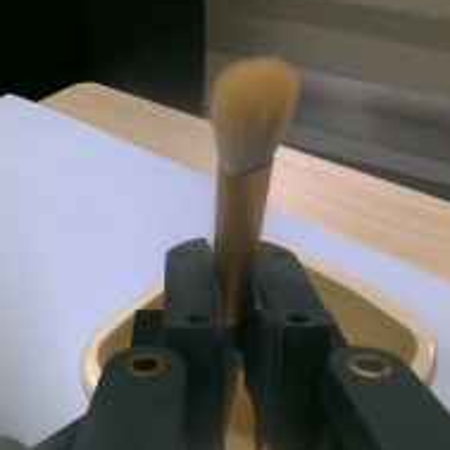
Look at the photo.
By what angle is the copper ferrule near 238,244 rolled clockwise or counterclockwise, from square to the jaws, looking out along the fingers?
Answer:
0 degrees
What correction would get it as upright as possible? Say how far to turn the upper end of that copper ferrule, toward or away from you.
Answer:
Turn it 17 degrees toward me
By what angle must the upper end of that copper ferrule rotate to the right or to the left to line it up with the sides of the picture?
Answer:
Turn it 3 degrees left
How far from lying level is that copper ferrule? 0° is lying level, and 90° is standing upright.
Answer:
72 degrees
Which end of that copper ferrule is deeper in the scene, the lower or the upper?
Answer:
Lower
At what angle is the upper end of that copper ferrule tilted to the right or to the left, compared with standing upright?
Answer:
6 degrees right
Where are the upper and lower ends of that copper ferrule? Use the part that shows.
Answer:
242,163 and 233,325
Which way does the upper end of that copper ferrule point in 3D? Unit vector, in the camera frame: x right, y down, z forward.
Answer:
x=0.04, y=-0.93, z=-0.36
